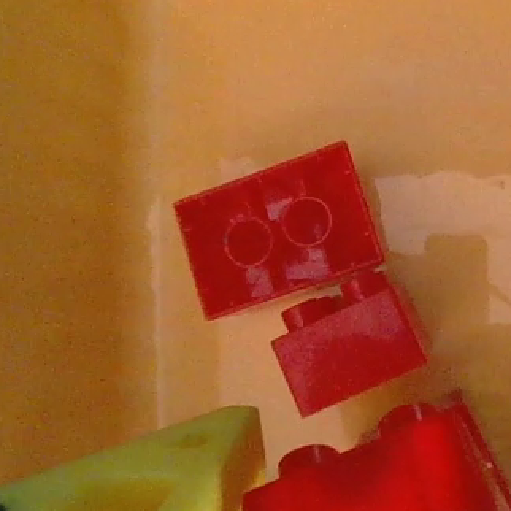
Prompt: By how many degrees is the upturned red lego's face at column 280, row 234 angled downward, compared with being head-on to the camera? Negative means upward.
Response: -2

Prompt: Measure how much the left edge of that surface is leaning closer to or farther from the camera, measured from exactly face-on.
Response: 17° farther from the camera

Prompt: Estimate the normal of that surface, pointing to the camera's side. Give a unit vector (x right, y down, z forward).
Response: (-0.33, -0.01, -0.94)

